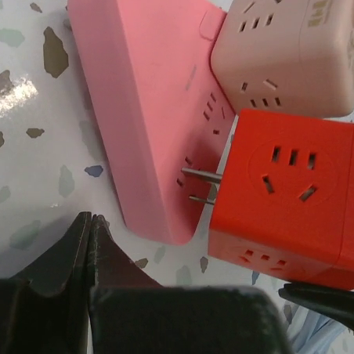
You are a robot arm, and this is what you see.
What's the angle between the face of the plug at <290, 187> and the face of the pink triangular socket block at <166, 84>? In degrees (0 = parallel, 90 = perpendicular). 63 degrees
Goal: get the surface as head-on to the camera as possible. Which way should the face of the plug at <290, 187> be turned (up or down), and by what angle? turn it 24 degrees down
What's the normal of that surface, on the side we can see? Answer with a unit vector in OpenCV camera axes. (-0.05, -0.42, -0.91)
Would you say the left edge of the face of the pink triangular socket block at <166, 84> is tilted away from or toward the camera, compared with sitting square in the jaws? toward the camera
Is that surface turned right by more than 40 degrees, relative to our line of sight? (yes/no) yes
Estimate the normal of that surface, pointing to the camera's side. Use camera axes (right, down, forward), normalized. (0.81, 0.08, -0.58)
